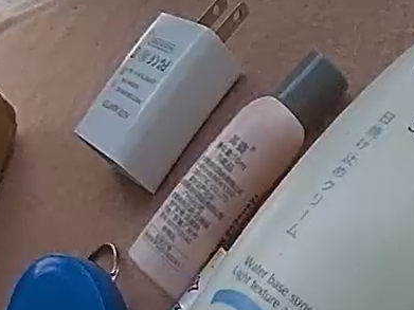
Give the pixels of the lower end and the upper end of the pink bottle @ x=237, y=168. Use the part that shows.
x=148, y=277 and x=336, y=67
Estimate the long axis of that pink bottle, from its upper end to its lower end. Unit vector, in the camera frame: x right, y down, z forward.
x=-0.69, y=0.71, z=-0.13
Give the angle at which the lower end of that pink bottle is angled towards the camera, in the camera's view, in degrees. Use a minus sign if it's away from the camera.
9
